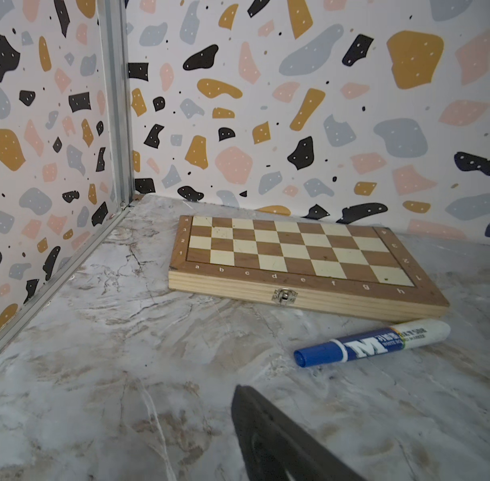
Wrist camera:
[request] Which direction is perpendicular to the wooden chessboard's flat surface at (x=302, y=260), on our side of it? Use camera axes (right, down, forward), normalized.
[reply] x=0.16, y=-0.82, z=-0.55
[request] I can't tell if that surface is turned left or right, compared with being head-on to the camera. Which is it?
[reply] Right.
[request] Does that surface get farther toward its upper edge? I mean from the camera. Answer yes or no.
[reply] Yes.
